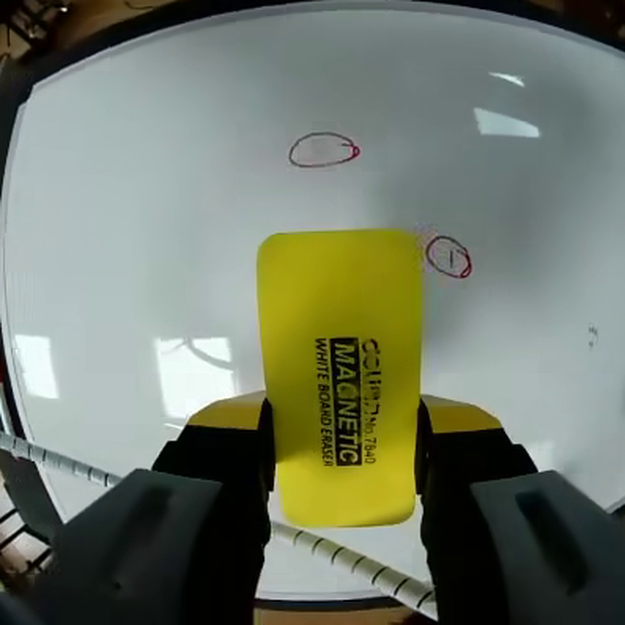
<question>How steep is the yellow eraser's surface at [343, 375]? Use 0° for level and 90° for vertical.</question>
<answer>1°</answer>
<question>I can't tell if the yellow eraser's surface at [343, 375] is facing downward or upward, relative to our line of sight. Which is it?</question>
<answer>downward</answer>
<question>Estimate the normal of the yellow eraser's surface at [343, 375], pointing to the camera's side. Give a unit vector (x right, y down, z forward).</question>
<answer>[-0.09, 0.12, -0.99]</answer>
